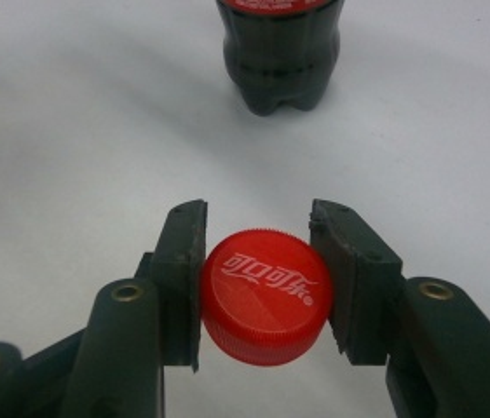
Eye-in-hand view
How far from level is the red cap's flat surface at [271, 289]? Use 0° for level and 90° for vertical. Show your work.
Normal (right, down, forward): (0.11, -0.59, -0.80)
Up: (-0.09, -0.51, -0.86)
Result: 13°

